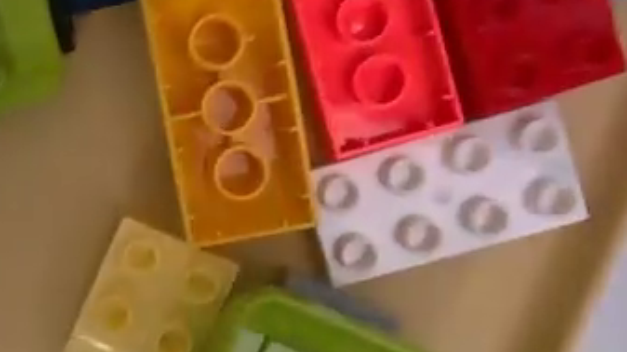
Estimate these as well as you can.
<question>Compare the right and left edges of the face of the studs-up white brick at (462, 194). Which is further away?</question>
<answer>right</answer>
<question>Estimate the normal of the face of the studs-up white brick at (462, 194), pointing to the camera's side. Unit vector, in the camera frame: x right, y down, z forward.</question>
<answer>x=0.18, y=0.08, z=-0.98</answer>
